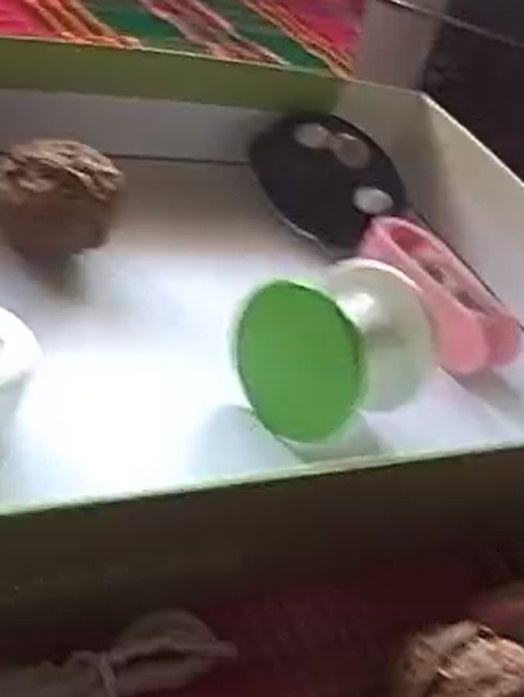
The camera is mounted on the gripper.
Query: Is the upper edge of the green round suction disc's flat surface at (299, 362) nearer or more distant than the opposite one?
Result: Nearer.
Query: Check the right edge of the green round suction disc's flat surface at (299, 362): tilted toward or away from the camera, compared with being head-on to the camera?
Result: Toward the camera.
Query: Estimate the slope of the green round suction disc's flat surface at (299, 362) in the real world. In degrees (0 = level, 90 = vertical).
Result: 83°.
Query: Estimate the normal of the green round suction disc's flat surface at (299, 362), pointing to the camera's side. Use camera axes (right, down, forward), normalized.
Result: x=-0.49, y=0.20, z=-0.85
